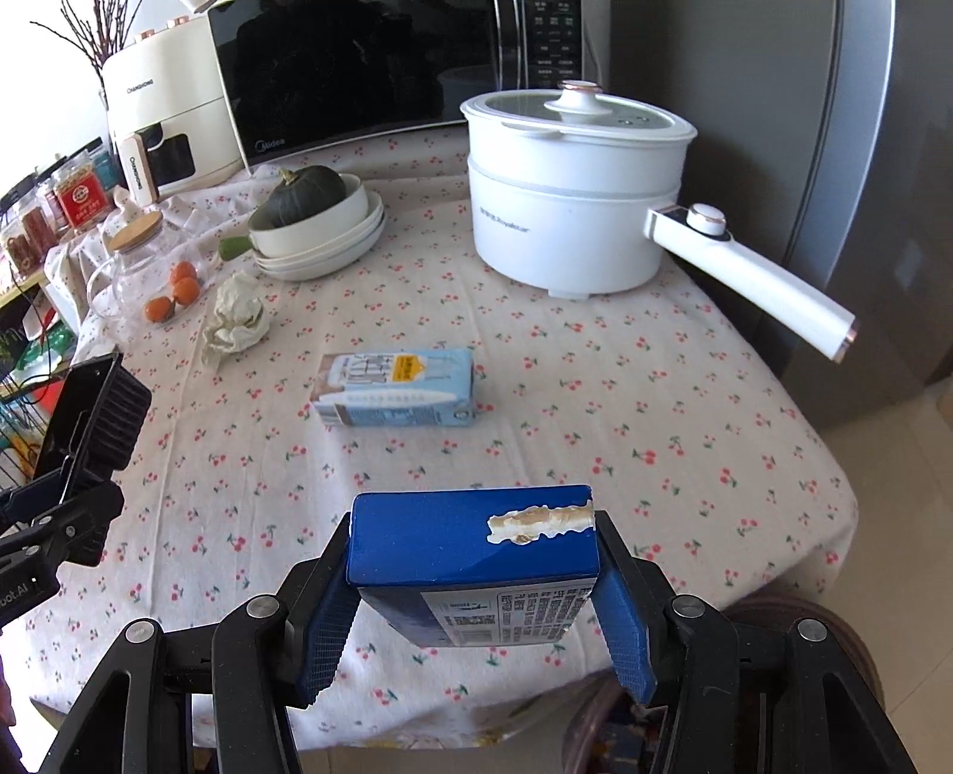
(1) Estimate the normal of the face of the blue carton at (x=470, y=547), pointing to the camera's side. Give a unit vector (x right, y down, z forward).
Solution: x=-0.07, y=-0.58, z=-0.81
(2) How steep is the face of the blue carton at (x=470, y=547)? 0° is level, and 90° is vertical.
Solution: 5 degrees.
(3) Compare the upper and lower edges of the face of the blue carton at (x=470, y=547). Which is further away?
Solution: Upper.
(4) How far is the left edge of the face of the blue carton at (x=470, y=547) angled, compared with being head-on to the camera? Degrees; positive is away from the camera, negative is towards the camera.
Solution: 5
